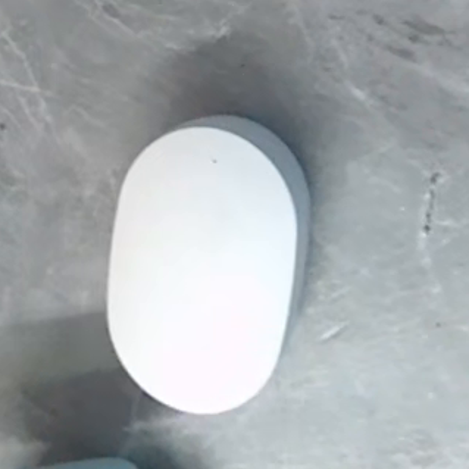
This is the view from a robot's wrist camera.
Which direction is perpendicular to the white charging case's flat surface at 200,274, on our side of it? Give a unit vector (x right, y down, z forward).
(-0.26, 0.25, -0.93)
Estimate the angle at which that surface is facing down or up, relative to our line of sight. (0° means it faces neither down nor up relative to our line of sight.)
Down by 17 deg.
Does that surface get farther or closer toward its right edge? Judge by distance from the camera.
Closer.
